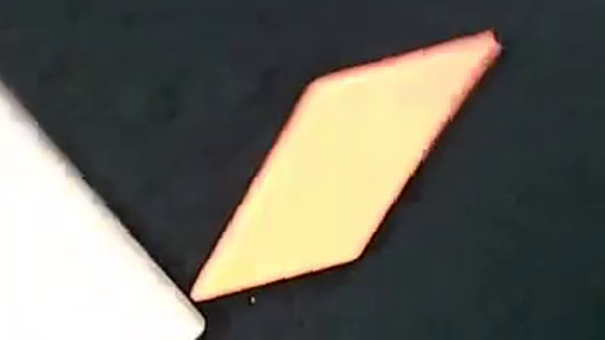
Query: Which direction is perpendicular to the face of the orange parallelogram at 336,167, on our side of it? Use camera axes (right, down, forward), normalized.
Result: x=0.20, y=0.04, z=-0.98
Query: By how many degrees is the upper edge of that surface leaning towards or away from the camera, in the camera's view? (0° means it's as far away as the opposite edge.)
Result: Towards the camera by 2°
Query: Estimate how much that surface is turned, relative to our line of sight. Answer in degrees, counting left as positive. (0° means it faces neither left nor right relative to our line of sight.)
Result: -14
